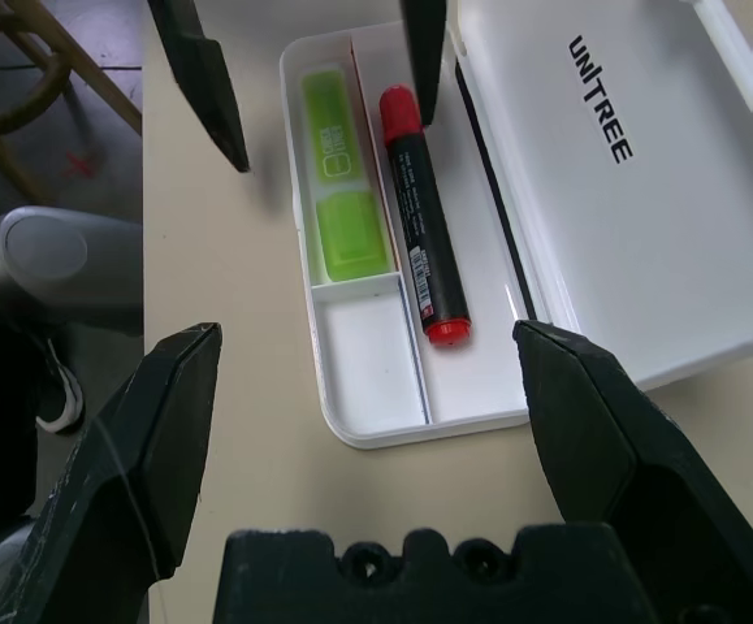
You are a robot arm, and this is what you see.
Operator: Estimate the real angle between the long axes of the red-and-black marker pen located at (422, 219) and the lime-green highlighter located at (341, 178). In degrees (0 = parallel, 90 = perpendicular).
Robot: 2 degrees
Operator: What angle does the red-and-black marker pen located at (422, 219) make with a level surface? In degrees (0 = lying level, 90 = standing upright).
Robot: 0 degrees
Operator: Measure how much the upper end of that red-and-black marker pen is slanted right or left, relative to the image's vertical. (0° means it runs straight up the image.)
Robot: left by 12 degrees
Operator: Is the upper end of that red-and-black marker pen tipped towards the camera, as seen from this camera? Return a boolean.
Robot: false
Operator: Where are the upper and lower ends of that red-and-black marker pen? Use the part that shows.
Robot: (393, 86) and (450, 345)
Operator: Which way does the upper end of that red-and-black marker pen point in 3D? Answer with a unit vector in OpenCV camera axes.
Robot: (-0.15, -0.92, 0.36)
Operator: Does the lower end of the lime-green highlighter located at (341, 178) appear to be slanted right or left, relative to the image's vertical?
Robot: right
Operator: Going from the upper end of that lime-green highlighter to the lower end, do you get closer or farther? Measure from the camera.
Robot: closer
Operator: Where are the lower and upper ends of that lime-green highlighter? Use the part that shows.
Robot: (360, 277) and (320, 71)
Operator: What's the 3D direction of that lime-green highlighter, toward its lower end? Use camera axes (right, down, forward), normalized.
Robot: (0.18, 0.92, -0.34)
